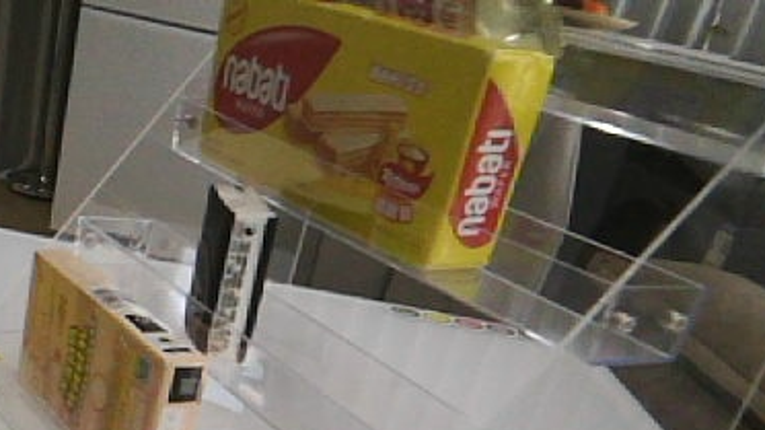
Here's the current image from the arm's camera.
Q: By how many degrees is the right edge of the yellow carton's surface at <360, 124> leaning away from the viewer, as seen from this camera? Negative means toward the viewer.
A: -48
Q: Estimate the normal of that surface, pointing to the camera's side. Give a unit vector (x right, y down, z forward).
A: [-0.73, -0.02, -0.69]
